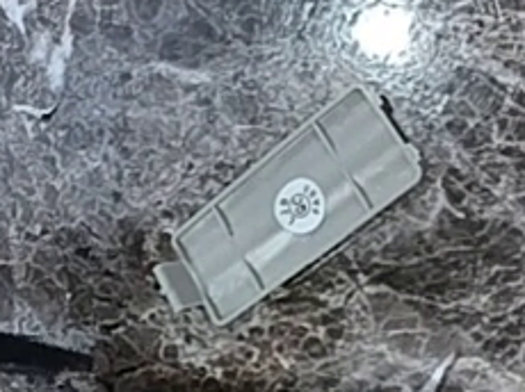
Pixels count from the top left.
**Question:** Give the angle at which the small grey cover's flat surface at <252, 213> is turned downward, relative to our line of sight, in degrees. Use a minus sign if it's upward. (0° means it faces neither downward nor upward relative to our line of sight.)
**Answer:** -3

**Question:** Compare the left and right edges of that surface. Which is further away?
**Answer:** left

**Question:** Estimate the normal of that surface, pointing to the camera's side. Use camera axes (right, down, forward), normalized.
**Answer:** [-0.51, -0.06, -0.86]

